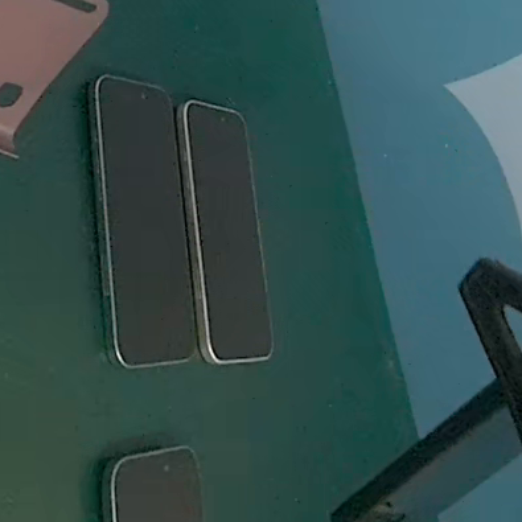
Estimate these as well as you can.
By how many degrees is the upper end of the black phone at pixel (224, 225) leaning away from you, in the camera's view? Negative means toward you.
8
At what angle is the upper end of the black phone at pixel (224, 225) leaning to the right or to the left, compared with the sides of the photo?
7° left
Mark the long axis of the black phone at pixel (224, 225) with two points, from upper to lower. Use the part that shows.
(209, 99) and (240, 362)
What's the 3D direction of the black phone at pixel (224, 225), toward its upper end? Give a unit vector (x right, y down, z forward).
x=-0.12, y=-0.99, z=0.10
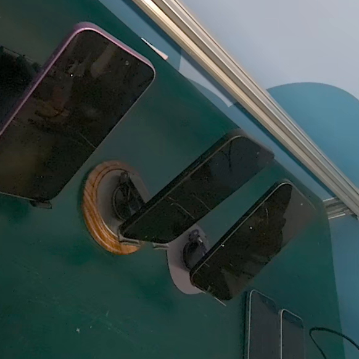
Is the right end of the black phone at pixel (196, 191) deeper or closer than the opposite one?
Closer
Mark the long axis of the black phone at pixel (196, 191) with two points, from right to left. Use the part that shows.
(263, 139) and (125, 246)
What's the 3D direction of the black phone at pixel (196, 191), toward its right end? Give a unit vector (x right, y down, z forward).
x=0.74, y=-0.55, z=-0.40
